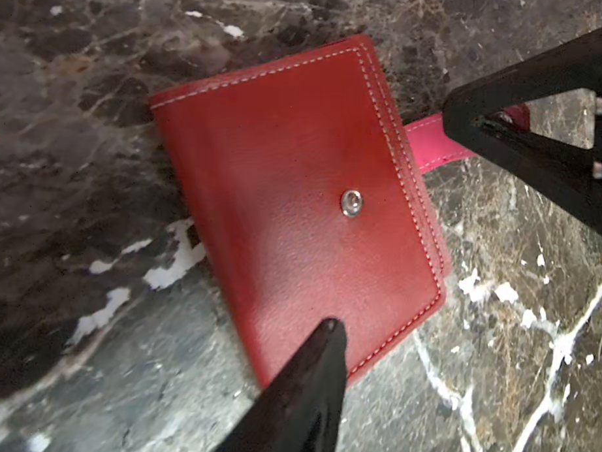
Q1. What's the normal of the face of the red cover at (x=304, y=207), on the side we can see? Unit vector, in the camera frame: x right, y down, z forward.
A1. x=0.30, y=0.08, z=-0.95

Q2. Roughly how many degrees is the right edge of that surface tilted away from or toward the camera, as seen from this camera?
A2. 18° away from the camera.

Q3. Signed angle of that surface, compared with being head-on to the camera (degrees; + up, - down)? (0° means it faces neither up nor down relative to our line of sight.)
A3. -3

